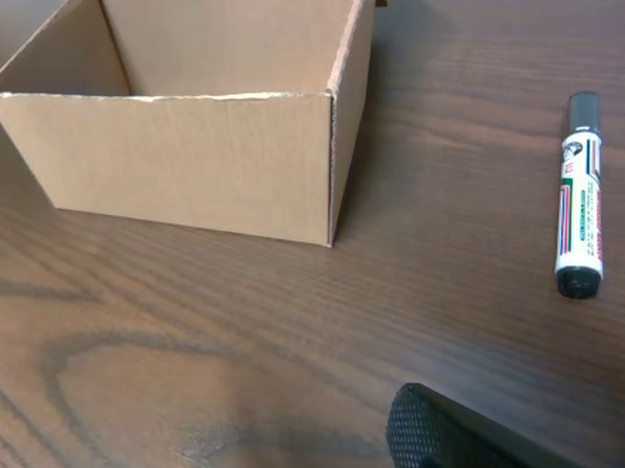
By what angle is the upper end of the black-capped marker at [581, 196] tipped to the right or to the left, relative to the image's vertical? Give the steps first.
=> Ends: upper [586, 91]; lower [577, 298]
Result: 2° to the right
